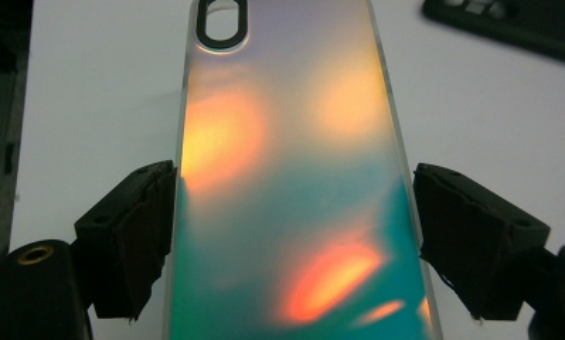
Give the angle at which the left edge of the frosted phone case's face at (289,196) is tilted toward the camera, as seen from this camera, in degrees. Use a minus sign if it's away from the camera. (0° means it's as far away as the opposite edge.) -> 5
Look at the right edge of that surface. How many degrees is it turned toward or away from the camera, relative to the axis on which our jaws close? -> 0 degrees
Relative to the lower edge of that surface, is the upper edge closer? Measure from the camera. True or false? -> false
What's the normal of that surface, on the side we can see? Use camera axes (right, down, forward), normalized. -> (0.06, -0.31, -0.95)
